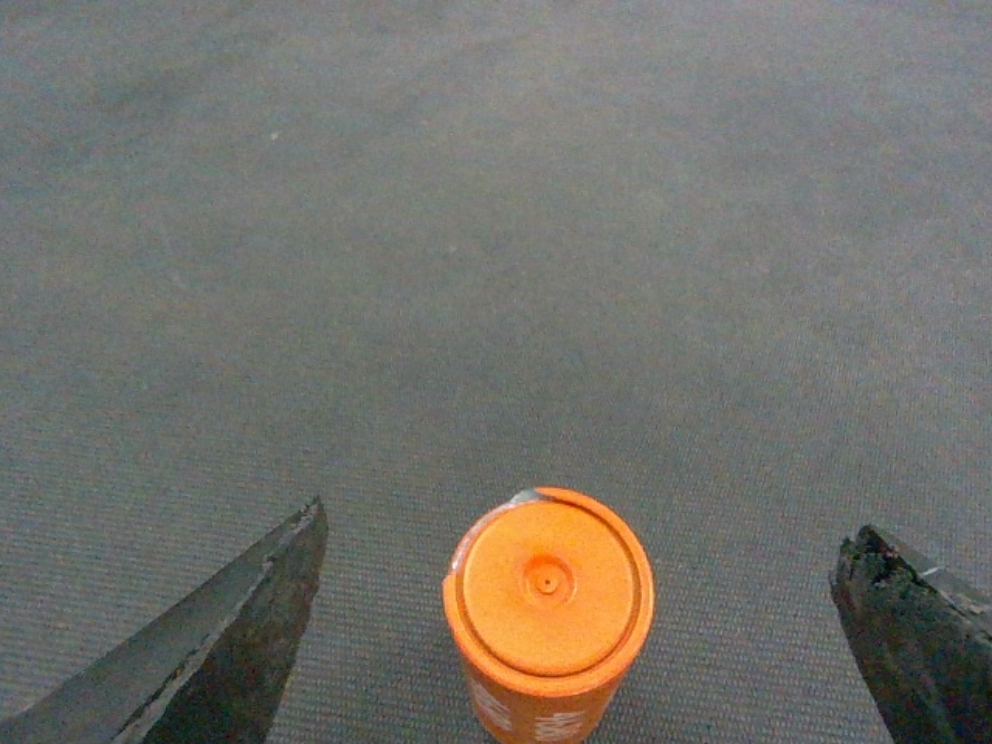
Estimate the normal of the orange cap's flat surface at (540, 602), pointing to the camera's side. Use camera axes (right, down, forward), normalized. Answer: (-0.02, -0.64, -0.77)
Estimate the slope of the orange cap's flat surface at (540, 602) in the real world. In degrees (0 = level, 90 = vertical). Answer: 3°
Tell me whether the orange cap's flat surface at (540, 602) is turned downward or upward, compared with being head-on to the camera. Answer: upward
